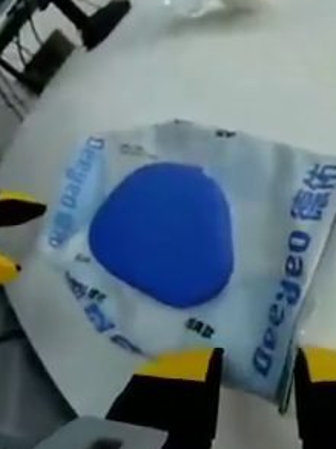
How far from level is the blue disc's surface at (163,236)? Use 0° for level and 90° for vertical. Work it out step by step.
Normal (right, down, forward): x=-0.62, y=-0.31, z=-0.72
Up: x=-0.61, y=-0.37, z=-0.70
Result: 4°
